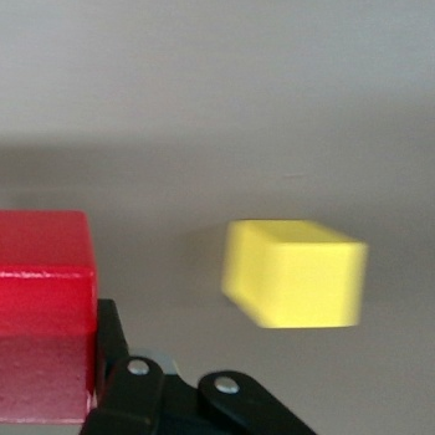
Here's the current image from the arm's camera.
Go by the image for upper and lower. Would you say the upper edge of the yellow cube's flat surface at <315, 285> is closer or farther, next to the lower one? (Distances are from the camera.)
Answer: Closer
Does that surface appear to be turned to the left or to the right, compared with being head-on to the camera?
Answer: To the right
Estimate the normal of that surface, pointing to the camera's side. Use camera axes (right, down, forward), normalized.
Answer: [0.33, 0.24, -0.91]
